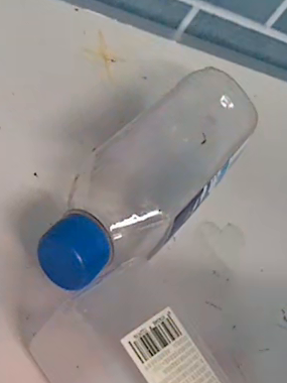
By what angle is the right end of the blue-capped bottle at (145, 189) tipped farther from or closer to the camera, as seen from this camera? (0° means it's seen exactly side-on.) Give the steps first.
Ends: right (249, 98); left (46, 275)
Axis, left to right (right, down, forward): x=0.64, y=-0.51, z=0.58
Result: 37 degrees farther
